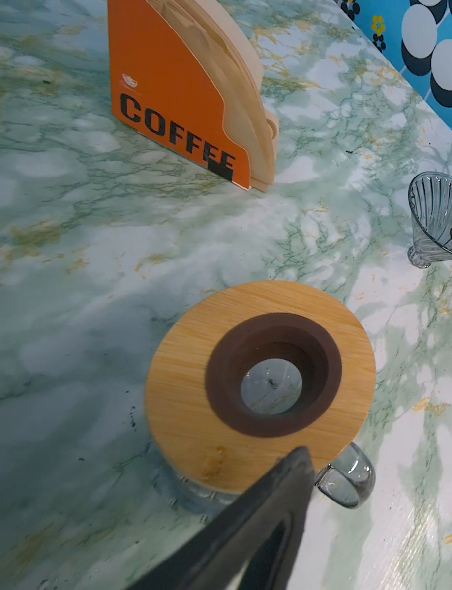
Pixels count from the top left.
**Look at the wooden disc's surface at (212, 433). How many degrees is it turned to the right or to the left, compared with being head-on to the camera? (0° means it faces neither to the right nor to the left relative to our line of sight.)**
0°

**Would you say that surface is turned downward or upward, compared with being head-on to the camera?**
up

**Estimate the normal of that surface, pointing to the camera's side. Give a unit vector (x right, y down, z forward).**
[0.04, -0.46, -0.88]

